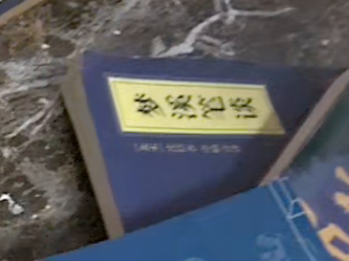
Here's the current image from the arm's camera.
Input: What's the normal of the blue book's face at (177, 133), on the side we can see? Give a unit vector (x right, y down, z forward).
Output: [0.50, -0.57, -0.65]
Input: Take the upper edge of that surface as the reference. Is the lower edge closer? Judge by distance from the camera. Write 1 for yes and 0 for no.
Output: 1
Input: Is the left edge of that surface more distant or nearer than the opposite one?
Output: Nearer.
